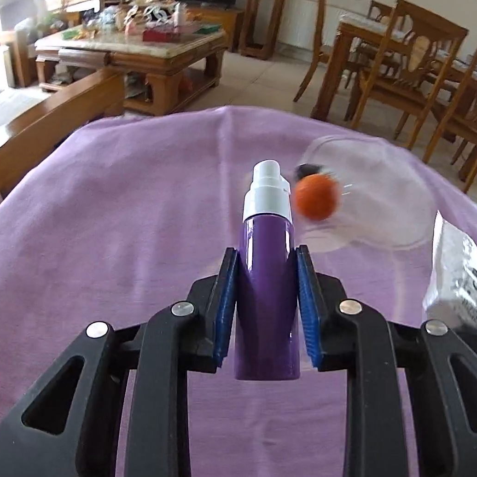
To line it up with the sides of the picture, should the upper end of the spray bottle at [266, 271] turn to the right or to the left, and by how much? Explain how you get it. Ends: upper [266, 159]; lower [266, 381]
Result: 0 degrees
